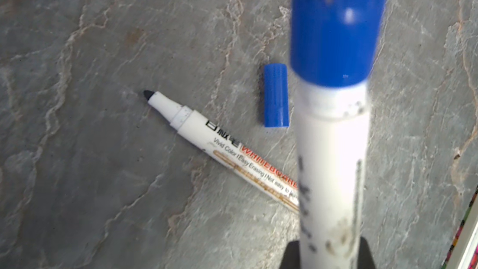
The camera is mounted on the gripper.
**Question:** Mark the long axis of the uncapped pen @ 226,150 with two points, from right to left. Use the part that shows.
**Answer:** 301,204 and 145,90

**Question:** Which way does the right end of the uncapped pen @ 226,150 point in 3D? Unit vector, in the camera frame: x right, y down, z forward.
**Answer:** x=0.81, y=0.59, z=0.09

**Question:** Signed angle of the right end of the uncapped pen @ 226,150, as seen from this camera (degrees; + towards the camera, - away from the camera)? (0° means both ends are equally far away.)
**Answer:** -6

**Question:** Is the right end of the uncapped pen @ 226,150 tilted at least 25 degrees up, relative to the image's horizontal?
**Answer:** no

